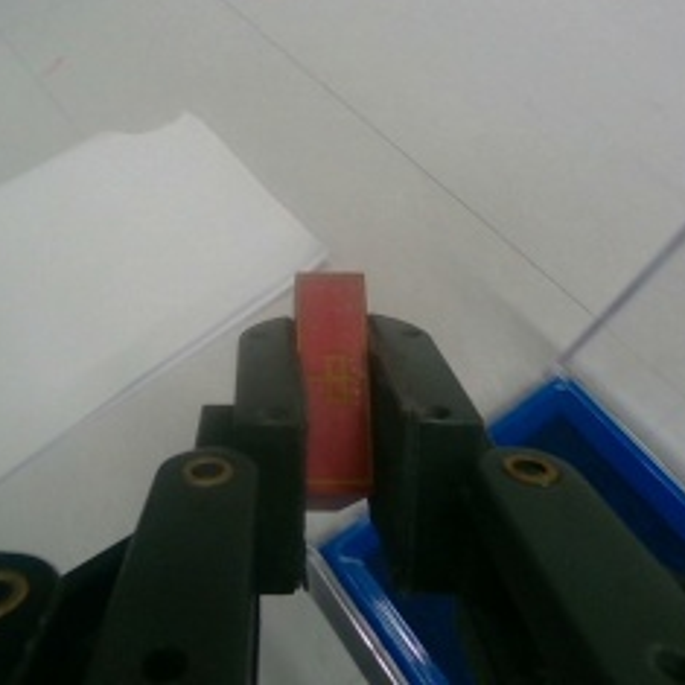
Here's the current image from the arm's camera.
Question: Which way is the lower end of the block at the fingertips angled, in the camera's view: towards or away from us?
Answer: towards

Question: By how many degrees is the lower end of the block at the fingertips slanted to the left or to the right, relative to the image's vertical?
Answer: right by 2°

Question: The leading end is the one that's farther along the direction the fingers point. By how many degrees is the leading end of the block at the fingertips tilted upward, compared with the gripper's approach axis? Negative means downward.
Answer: 47

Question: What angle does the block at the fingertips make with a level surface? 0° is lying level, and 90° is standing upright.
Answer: 4°

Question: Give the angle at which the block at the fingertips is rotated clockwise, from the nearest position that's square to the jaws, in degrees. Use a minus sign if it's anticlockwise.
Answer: 0

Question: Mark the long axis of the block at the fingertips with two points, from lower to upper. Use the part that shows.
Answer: (x=339, y=508) and (x=330, y=271)

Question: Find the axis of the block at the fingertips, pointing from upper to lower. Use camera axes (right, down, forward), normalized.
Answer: x=0.04, y=0.91, z=-0.41

